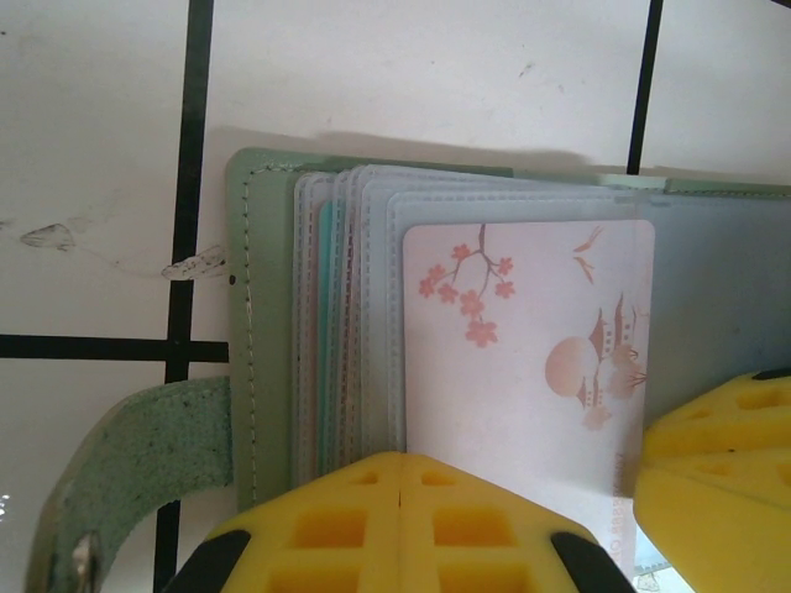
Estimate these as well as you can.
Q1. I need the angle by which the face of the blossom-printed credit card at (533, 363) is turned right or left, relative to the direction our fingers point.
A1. Right by 21 degrees

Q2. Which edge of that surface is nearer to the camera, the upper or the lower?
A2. The upper edge

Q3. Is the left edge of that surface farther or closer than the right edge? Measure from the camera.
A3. Closer

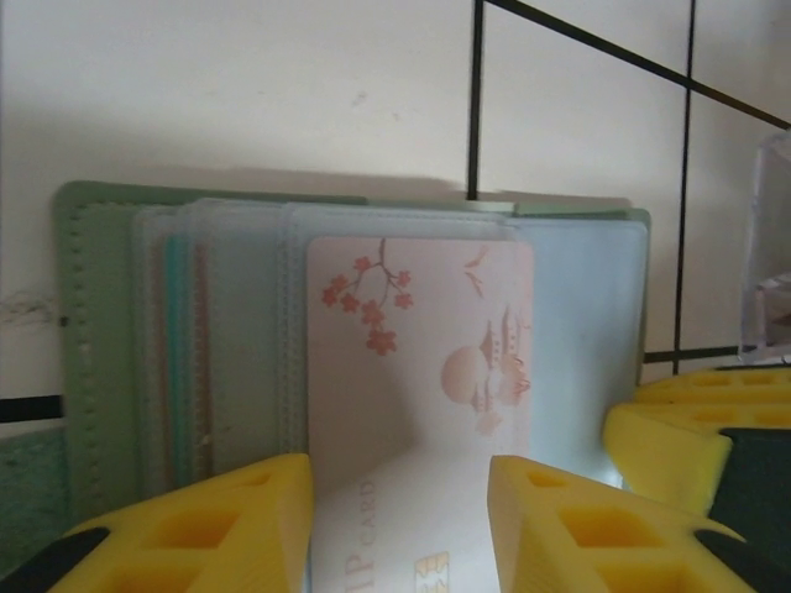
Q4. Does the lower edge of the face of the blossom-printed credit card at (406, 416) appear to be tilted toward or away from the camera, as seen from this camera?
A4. Away from the camera

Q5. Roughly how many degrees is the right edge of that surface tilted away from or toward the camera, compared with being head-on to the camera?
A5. Away from the camera by 30 degrees

